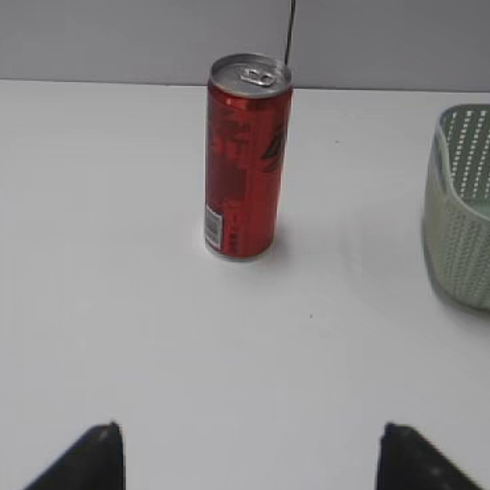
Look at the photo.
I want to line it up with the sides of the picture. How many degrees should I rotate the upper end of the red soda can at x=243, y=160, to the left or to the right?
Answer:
Turn it 3° left.
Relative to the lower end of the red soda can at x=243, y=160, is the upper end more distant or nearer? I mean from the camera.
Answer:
Nearer.
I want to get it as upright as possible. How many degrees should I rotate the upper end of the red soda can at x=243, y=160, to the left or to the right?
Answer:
0°.
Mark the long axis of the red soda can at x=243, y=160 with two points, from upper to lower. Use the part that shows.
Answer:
x=248, y=54 and x=239, y=259
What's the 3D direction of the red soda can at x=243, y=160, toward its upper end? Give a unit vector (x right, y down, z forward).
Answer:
x=0.04, y=-0.74, z=-0.68
